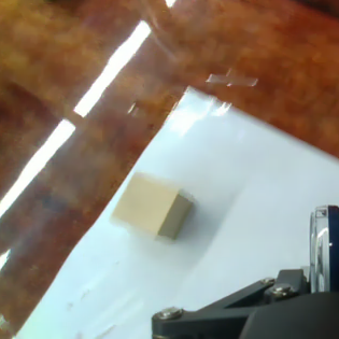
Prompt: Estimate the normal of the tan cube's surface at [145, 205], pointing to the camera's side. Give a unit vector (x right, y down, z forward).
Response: (-0.30, -0.26, -0.92)

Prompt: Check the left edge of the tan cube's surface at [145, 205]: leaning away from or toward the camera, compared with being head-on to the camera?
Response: away from the camera

